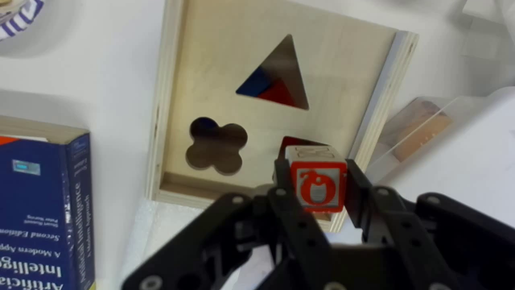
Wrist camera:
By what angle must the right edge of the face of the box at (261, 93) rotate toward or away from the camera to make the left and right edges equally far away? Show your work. Normal (right, down, forward): (0.02, 0.41, -0.91)
Result: Turn it 2° toward the camera.
